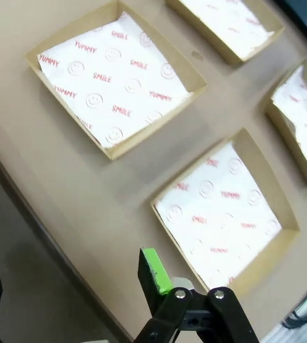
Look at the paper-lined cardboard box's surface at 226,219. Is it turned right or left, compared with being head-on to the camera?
right
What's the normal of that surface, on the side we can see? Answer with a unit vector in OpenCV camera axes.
[0.24, -0.11, -0.97]
